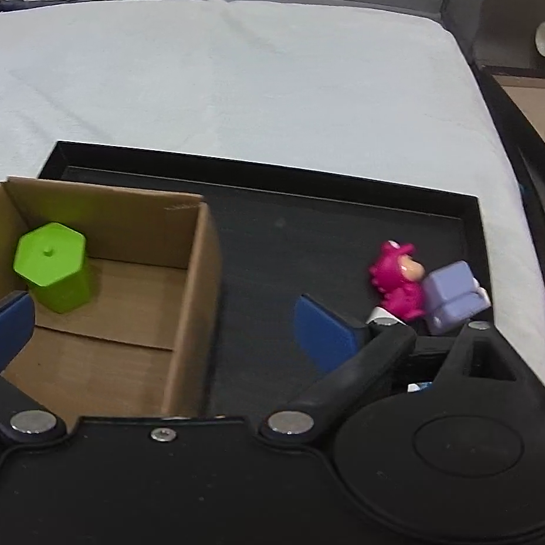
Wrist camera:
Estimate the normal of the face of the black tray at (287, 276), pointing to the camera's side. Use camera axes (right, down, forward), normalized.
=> (0.11, -0.42, -0.90)
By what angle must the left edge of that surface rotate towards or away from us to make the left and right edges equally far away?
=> Turn it away from us by 9°
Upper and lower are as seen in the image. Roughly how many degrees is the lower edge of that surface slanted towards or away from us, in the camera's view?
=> Towards us by 25°
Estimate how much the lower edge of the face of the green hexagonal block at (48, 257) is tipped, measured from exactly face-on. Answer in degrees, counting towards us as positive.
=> 30
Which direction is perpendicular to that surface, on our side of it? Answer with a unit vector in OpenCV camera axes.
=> (0.17, -0.44, -0.88)
